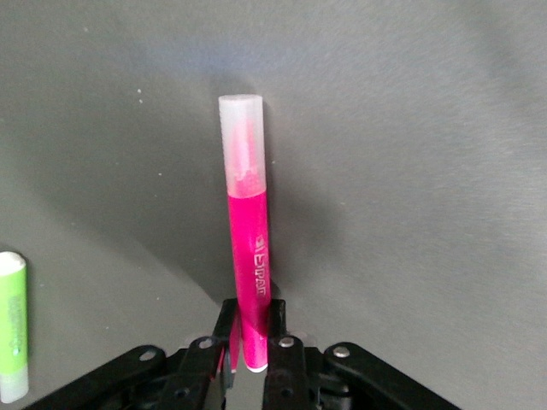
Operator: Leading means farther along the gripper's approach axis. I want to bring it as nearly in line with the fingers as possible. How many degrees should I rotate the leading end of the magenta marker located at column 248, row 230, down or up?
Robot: turn it up by 73°
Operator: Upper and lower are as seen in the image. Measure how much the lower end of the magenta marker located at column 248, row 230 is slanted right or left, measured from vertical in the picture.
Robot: right by 3°
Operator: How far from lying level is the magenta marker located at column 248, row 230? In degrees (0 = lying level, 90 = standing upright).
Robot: 4°
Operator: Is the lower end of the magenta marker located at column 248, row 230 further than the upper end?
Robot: yes
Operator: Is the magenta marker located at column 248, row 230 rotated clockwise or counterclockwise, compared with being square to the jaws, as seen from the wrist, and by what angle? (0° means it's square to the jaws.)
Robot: 0°
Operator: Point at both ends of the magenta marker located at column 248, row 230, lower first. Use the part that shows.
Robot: column 257, row 372 and column 241, row 95
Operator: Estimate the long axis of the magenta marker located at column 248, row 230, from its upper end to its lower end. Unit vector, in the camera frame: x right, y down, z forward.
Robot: [0.03, 0.93, 0.36]
